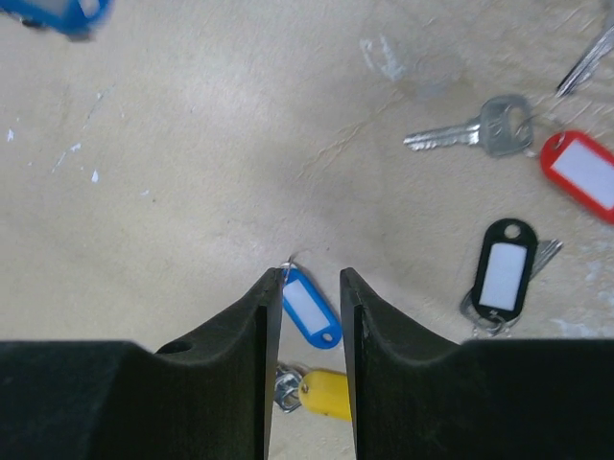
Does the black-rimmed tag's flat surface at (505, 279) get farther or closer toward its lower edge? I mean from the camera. farther
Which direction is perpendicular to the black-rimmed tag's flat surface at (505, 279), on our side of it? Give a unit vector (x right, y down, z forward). x=-0.34, y=0.11, z=-0.93
